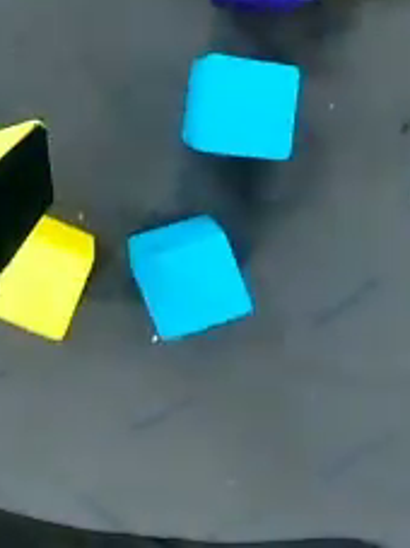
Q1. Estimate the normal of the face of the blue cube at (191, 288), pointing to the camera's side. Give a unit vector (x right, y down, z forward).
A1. (0.13, 0.31, -0.94)

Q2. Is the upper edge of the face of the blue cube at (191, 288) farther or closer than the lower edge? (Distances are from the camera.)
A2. closer

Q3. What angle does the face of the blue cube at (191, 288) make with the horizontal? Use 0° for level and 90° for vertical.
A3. 3 degrees

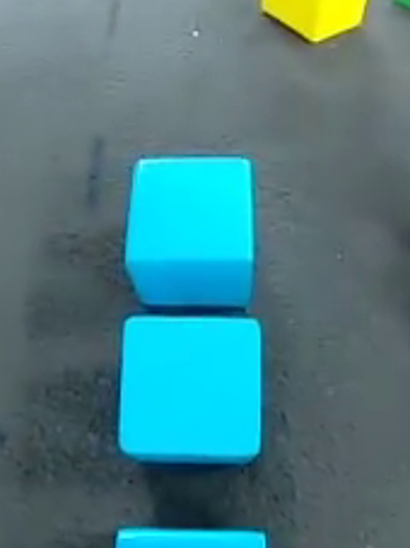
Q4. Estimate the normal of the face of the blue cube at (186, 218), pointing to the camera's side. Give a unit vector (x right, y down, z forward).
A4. (-0.03, -0.42, -0.91)

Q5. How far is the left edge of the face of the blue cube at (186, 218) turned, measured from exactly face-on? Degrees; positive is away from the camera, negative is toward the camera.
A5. 4

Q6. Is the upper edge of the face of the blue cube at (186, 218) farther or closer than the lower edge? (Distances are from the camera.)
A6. farther

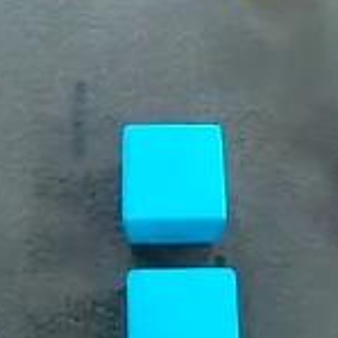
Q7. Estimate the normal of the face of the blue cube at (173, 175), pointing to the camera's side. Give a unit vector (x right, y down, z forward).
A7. (0.03, -0.38, -0.92)

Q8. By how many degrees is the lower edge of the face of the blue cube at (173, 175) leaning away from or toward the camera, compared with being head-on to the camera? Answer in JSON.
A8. {"direction": "toward", "degrees": 22}

